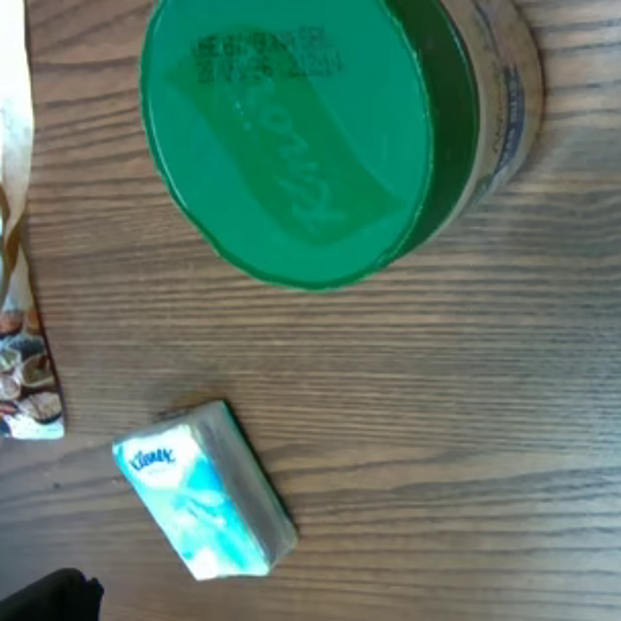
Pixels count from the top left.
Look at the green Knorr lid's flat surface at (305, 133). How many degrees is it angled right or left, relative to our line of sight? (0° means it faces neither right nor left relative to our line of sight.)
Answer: 32 degrees left.
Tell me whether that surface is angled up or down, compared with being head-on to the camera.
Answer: Down.
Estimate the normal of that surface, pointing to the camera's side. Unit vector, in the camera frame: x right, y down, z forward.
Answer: [-0.52, 0.36, -0.77]
